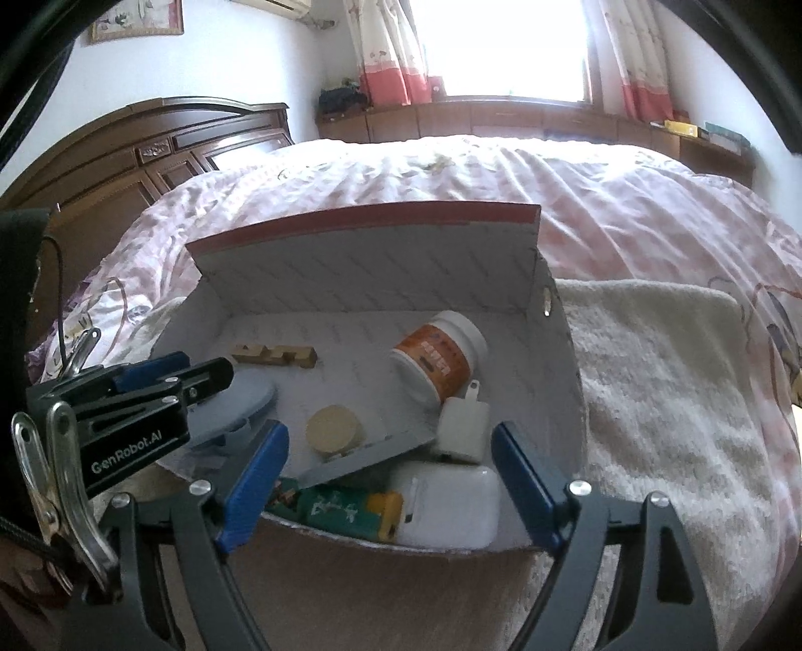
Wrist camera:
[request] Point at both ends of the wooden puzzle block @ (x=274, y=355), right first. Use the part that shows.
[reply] (x=317, y=358) and (x=230, y=353)
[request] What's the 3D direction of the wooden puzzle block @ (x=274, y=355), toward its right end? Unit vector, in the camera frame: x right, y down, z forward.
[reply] x=0.97, y=0.01, z=-0.24
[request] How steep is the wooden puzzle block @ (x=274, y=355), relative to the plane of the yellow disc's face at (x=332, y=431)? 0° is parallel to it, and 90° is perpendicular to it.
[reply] 0 degrees
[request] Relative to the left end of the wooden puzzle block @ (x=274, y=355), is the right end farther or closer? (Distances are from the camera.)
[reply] closer
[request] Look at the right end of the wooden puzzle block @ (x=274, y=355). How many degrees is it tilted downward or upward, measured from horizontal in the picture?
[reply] 3 degrees downward
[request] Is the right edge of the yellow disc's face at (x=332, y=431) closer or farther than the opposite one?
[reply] closer
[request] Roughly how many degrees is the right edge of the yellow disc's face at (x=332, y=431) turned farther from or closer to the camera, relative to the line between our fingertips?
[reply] 13 degrees closer to the camera
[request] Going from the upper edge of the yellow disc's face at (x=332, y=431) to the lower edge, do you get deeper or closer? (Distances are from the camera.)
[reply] closer
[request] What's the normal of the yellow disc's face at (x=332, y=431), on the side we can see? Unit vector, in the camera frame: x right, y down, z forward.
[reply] x=-0.19, y=-0.66, z=-0.73
